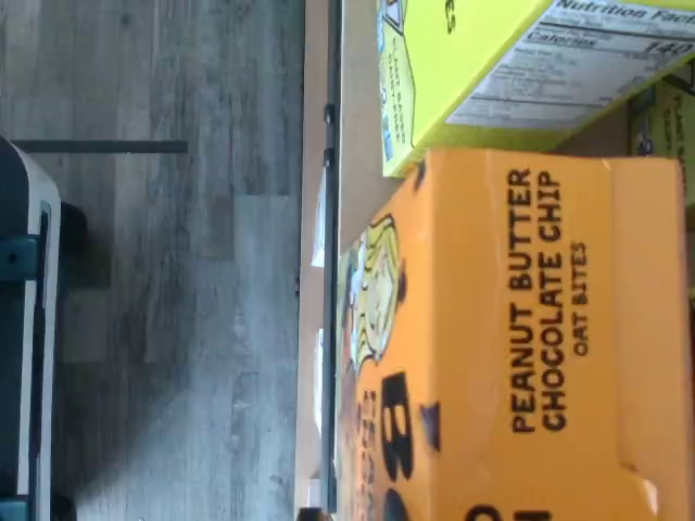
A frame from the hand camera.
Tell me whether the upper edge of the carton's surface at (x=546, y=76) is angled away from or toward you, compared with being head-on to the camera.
Toward me.
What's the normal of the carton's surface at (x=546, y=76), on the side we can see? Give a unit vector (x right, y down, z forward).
x=-0.02, y=0.99, z=-0.13
